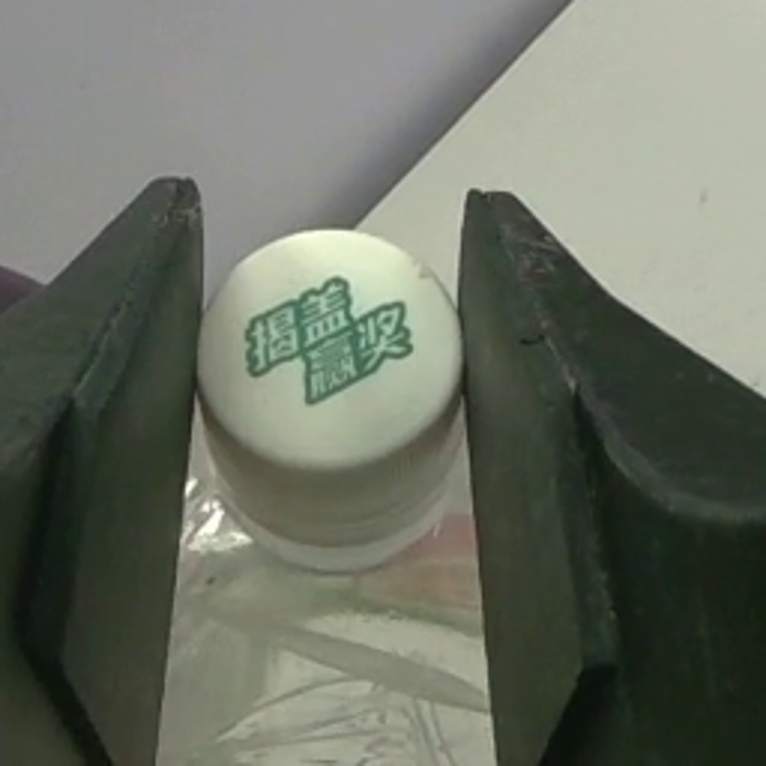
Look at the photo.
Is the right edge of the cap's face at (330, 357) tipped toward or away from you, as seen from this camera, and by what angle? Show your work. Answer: Normal (right, down, forward): x=-0.02, y=-0.40, z=-0.92
Result: 3° toward.
